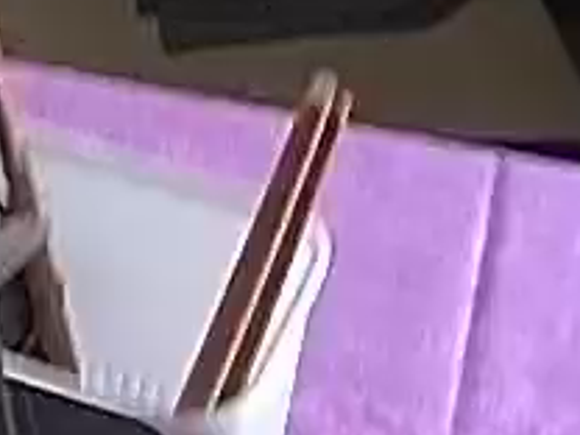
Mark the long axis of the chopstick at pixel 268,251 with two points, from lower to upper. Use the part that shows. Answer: 199,425 and 333,75
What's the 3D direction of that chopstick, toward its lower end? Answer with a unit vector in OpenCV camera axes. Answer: x=-0.25, y=0.68, z=0.69
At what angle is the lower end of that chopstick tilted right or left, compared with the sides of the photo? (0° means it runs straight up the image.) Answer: 21° left.
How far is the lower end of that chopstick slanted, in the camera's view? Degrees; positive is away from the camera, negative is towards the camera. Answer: 45
